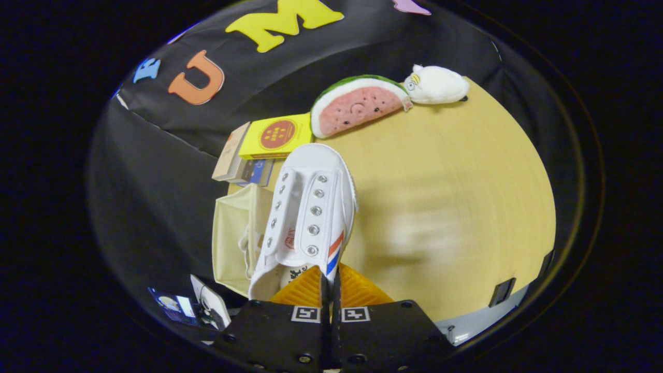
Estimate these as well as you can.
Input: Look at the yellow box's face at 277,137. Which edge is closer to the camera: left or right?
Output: Right.
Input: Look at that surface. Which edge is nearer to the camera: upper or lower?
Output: Lower.
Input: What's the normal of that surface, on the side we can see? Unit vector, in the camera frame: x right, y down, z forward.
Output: x=-0.14, y=-0.31, z=-0.94
